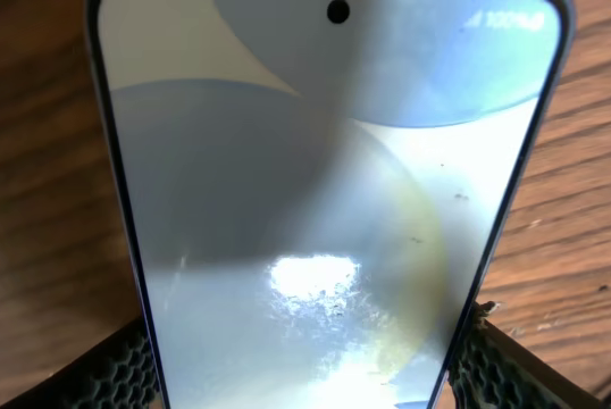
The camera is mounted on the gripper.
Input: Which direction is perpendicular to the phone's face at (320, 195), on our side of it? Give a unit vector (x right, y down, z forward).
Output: (0.08, 0.46, -0.88)
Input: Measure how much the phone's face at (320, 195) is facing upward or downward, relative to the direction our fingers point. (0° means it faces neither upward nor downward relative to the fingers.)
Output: downward by 2 degrees
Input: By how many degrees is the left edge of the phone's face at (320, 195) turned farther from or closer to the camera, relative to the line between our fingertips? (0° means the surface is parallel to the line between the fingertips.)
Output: closer to the camera by 3 degrees
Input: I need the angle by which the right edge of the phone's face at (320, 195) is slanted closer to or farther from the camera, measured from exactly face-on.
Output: farther from the camera by 8 degrees
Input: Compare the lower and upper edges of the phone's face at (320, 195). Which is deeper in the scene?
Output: the lower edge
